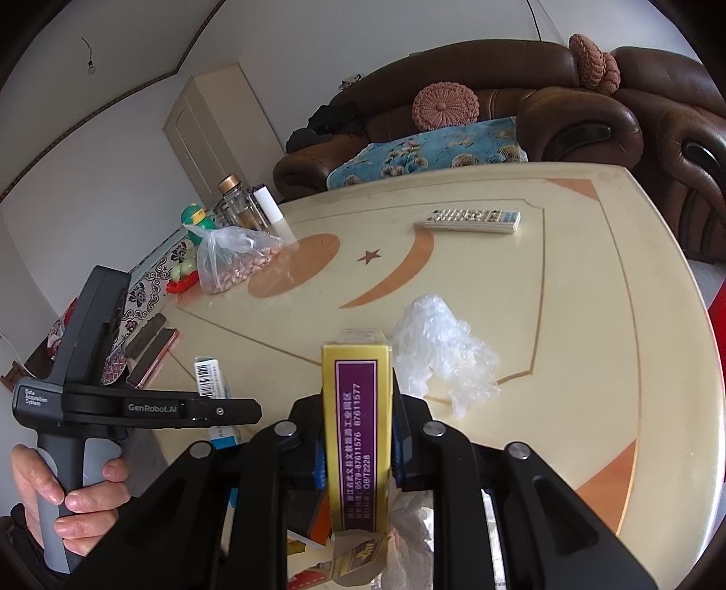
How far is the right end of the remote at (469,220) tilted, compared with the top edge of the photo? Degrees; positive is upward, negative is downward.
-1
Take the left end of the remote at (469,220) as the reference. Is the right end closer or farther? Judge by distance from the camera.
Closer
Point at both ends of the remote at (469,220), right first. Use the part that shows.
(520,222) and (417,220)
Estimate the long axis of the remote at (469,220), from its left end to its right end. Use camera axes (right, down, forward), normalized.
(0.74, 0.13, -0.66)
